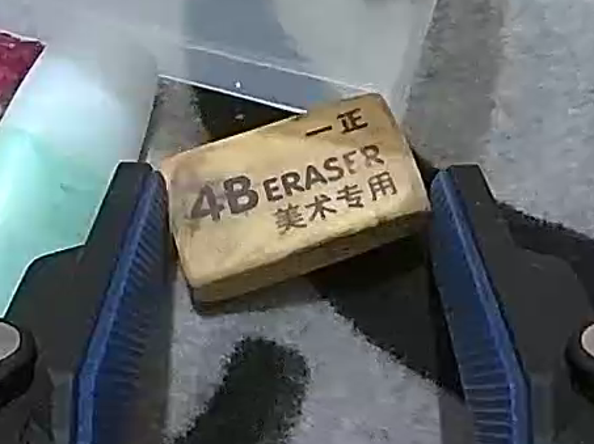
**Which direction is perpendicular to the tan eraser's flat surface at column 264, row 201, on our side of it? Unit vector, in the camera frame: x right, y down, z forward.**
(-0.13, -0.16, -0.98)

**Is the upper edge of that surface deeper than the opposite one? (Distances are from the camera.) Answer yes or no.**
Yes.

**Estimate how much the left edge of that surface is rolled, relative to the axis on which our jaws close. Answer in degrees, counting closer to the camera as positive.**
-8

